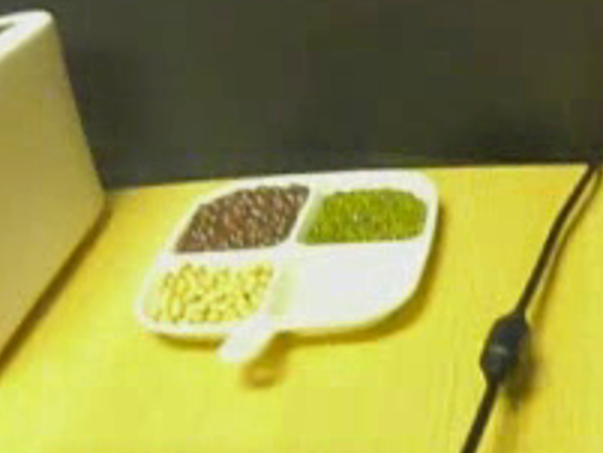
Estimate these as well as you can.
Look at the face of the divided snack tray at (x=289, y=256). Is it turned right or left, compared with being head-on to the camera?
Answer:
Left
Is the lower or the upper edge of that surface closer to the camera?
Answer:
The lower edge
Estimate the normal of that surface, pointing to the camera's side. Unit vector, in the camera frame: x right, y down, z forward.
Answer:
(-0.19, -0.83, -0.53)
